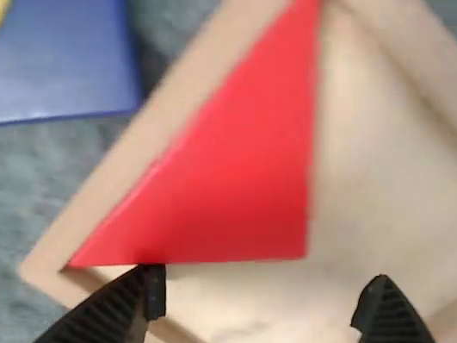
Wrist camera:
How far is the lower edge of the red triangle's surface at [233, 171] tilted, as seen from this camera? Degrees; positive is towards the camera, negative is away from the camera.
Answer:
-23
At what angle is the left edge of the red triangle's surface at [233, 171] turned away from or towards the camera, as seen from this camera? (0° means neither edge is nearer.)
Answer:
Towards by 5 degrees.
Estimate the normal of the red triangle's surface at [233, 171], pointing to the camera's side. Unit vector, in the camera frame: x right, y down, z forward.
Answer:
x=0.07, y=0.39, z=-0.92
